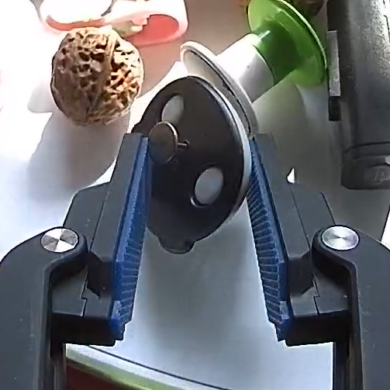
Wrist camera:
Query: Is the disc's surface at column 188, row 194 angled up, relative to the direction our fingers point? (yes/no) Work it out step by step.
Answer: Normal (right, down, forward): x=-0.51, y=0.12, z=-0.85
Fingers: x=-0.01, y=-0.57, z=0.82
Result: Yes.
